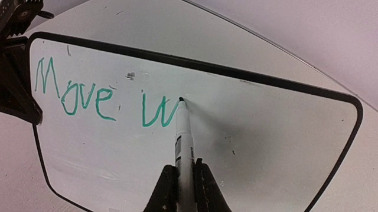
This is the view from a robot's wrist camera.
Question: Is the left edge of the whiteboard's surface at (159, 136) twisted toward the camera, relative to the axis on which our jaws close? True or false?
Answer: false

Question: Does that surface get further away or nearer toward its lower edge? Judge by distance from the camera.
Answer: further away

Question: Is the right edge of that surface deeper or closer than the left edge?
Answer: closer

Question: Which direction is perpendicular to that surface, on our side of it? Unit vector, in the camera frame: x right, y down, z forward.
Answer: [-0.15, 0.38, -0.91]

